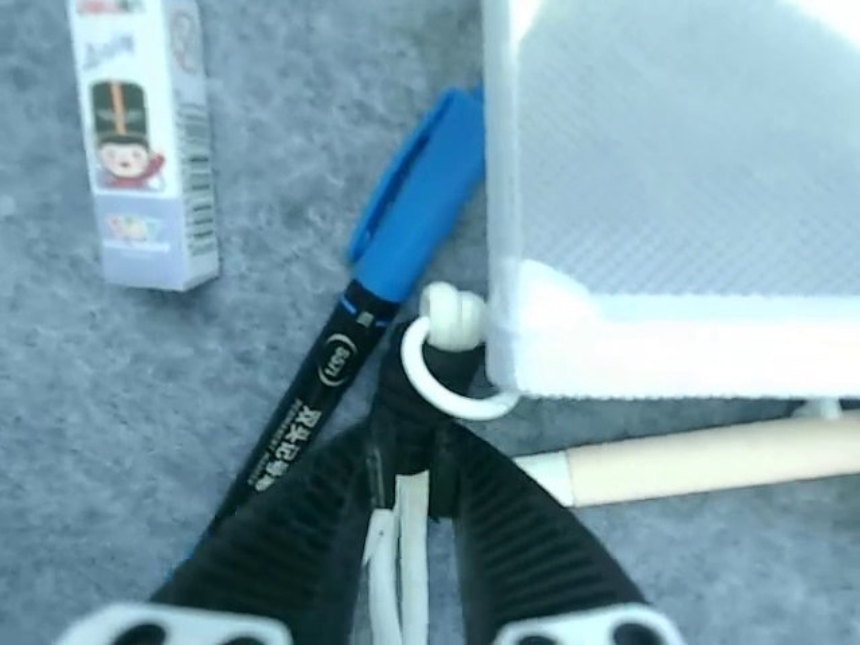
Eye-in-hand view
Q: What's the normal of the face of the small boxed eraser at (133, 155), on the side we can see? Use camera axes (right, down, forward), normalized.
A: x=-0.06, y=0.35, z=-0.94
